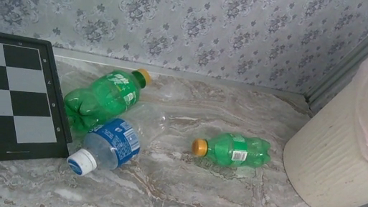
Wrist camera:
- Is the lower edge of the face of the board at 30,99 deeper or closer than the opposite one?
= Closer
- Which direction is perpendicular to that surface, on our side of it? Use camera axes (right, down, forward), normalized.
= (0.42, -0.62, -0.66)
